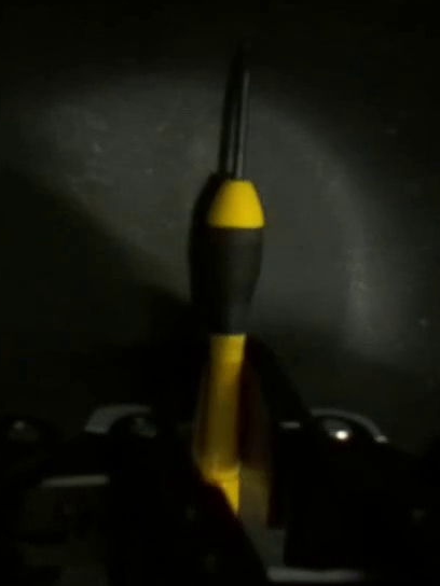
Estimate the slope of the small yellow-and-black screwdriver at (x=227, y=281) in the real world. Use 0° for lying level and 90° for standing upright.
10°
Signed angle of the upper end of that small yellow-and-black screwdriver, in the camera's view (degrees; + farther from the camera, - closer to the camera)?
1
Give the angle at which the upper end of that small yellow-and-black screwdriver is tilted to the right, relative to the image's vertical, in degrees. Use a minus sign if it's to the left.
3
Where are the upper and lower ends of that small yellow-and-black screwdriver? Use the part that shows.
(x=239, y=51) and (x=215, y=508)
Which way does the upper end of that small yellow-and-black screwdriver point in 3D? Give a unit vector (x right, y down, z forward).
x=0.05, y=-1.00, z=0.00
